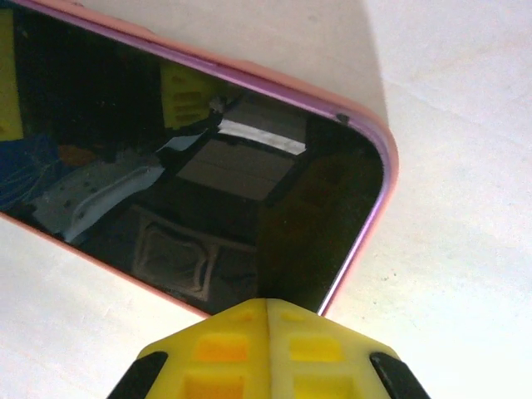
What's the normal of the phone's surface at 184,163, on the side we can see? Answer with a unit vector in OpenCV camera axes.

x=-0.27, y=0.34, z=-0.90

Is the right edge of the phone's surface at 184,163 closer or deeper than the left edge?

Closer

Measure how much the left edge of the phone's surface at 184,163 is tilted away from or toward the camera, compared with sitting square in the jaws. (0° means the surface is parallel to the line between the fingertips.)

15° away

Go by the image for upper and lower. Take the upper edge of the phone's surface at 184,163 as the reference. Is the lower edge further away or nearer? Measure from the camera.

Further away

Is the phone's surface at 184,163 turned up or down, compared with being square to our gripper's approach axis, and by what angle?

6° up

